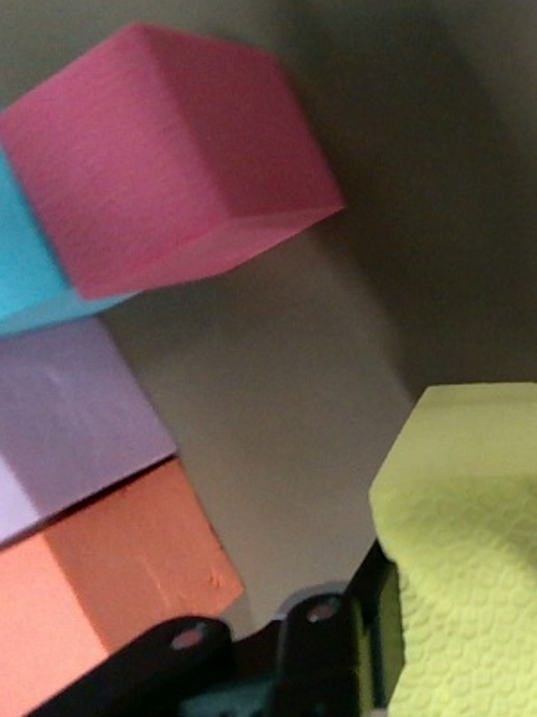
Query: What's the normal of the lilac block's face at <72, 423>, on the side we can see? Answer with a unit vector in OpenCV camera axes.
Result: [0.66, -0.41, -0.63]
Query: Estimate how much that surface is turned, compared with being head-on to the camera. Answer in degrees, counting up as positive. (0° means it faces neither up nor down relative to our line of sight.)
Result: 25
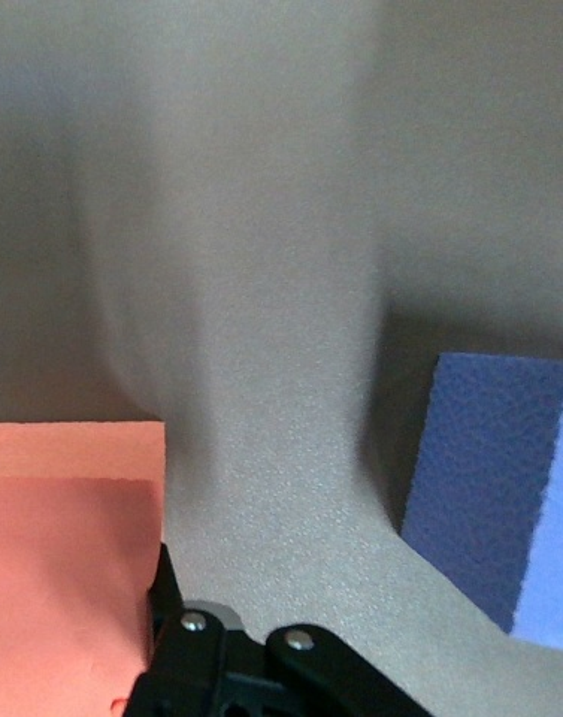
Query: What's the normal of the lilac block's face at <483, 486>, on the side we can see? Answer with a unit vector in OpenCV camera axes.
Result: [-0.97, -0.17, -0.19]
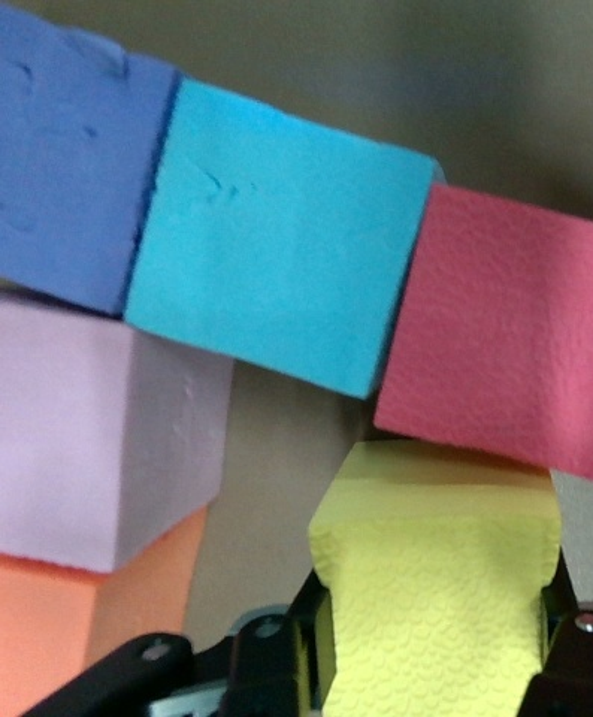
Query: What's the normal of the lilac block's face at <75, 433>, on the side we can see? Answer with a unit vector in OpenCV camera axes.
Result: [-0.27, 0.12, -0.95]
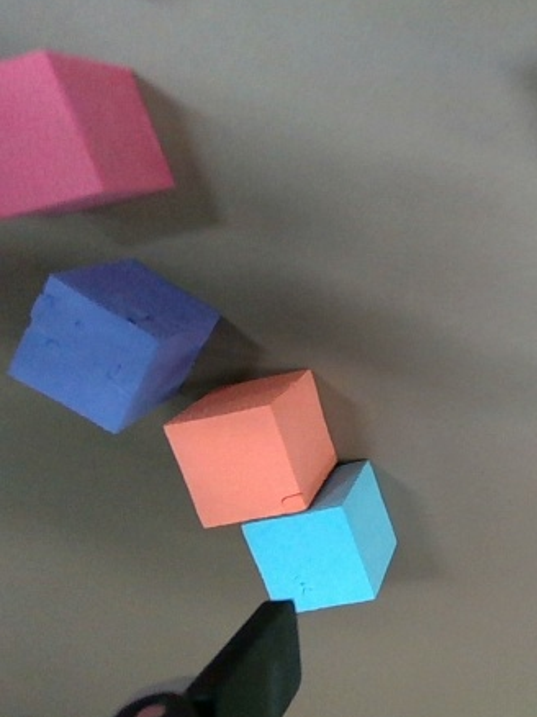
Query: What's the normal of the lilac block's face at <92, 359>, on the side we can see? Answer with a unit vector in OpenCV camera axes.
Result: [-0.38, 0.31, -0.87]
